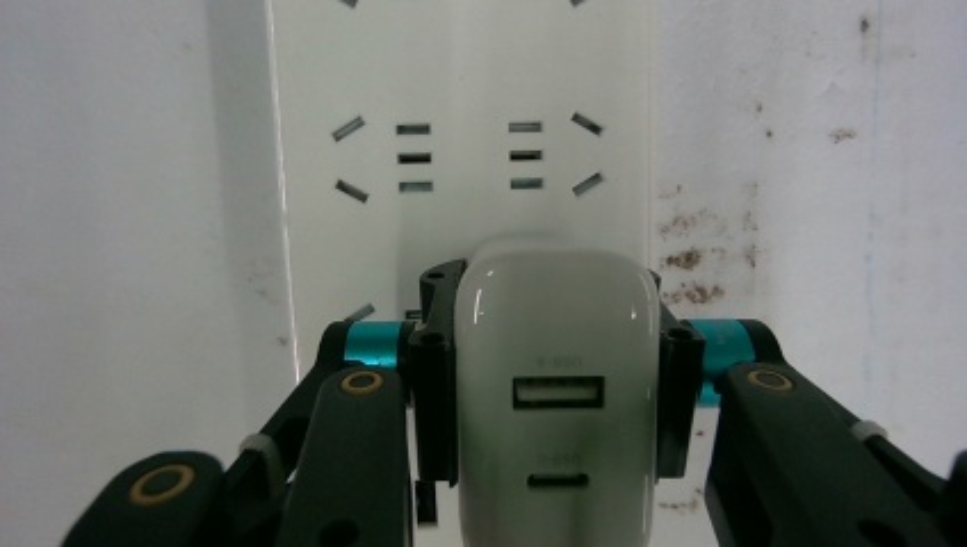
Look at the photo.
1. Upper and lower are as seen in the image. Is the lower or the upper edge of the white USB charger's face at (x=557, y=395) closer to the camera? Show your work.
Normal (right, down, forward): (-0.01, 0.11, -0.99)
Result: Upper.
